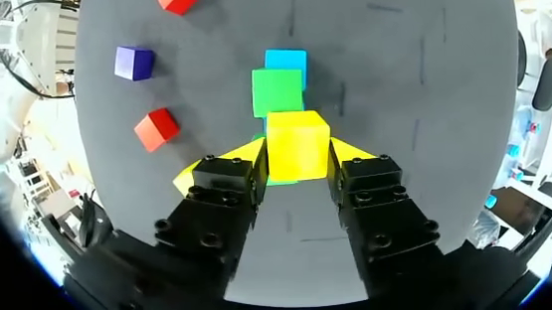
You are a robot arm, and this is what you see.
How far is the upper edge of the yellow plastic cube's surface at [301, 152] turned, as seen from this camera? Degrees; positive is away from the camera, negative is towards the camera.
-27
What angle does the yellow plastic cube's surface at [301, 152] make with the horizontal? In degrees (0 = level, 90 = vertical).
4 deg
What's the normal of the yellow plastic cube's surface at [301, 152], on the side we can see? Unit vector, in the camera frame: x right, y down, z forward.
(-0.03, 0.46, -0.89)
